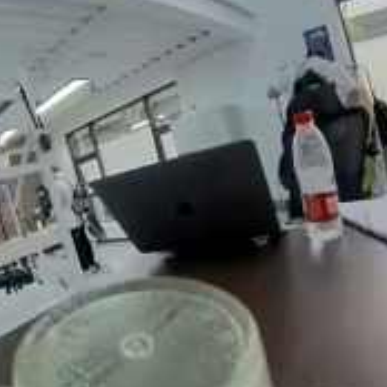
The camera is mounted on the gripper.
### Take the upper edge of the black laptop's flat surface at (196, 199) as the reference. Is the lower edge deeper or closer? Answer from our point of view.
deeper

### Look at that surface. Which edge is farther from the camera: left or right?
the left edge

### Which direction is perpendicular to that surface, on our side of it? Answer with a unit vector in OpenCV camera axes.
(-0.14, 0.68, -0.72)

